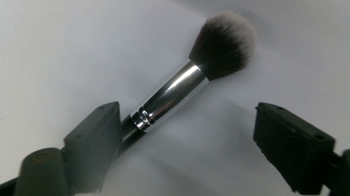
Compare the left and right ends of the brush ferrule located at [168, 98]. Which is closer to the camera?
The right end
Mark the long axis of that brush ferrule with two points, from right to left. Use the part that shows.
[200, 70] and [137, 126]
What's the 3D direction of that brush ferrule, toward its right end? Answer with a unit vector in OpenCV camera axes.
[0.74, -0.66, -0.12]
